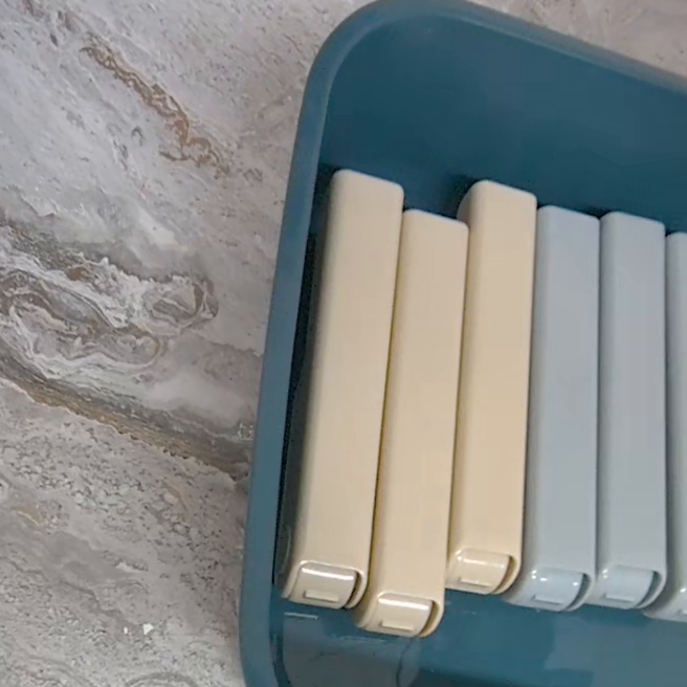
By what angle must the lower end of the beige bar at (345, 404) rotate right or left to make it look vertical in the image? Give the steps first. Ends: lower (323, 606); upper (370, 172)
Result: Turn it right by 6 degrees
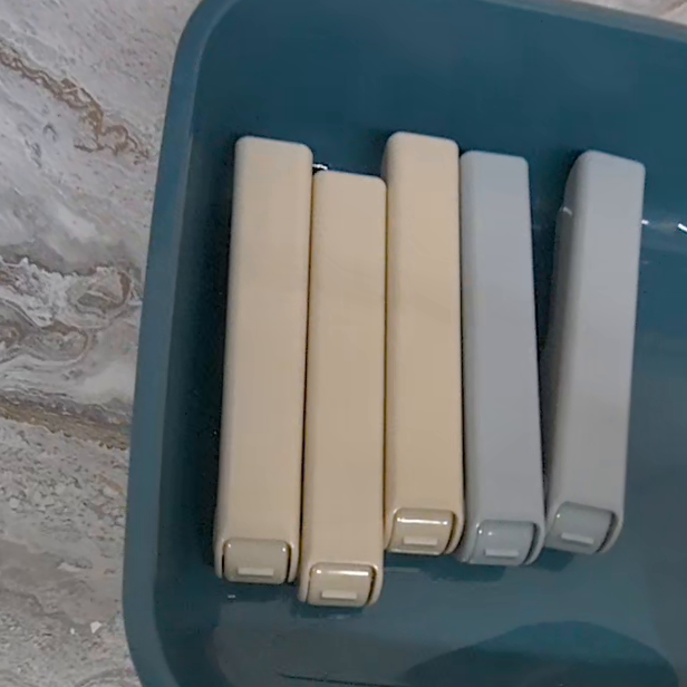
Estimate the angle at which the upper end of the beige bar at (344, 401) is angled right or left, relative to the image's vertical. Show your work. Ends: upper (347, 172); lower (341, 606)
Result: Right by 1 degree
